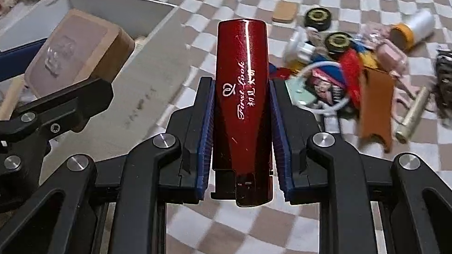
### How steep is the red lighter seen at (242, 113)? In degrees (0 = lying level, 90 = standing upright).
22 degrees

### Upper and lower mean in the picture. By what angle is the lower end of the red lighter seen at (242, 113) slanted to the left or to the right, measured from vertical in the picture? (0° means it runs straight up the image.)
0 degrees

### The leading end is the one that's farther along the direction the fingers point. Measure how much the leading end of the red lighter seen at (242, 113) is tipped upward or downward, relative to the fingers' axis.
Up by 44 degrees

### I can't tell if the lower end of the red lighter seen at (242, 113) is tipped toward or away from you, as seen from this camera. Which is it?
Toward

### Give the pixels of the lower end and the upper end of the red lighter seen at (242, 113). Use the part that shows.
(242, 207) and (243, 18)

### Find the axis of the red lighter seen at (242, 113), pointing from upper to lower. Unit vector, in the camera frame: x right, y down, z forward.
(-0.02, 0.99, -0.14)

